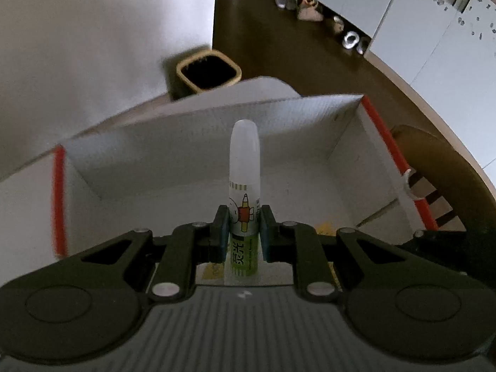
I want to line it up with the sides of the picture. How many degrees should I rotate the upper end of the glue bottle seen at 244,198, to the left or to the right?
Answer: 0 deg.
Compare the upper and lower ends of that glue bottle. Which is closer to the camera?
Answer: Upper.
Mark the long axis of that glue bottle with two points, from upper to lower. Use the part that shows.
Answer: 245,119 and 244,277
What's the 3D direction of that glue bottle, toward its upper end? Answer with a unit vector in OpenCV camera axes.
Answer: (0.01, -0.96, -0.27)
